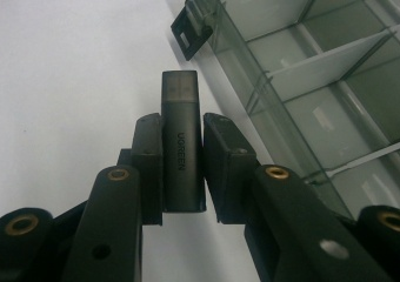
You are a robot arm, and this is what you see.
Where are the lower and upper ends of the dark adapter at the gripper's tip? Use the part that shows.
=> <183, 212> and <181, 71>
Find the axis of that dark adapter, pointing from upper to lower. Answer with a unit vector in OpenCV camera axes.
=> (0.03, 0.96, -0.27)
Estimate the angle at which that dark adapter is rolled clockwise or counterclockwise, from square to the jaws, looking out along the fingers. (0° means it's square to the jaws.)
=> 0°.
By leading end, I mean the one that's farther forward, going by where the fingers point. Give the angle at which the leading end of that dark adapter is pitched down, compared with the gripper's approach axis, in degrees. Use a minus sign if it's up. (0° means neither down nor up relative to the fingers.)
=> -56
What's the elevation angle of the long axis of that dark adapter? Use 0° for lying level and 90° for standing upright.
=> 3°.
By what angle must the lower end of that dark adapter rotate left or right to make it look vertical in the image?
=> Turn it left by 1°.
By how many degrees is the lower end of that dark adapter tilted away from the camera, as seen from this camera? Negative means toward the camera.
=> -17
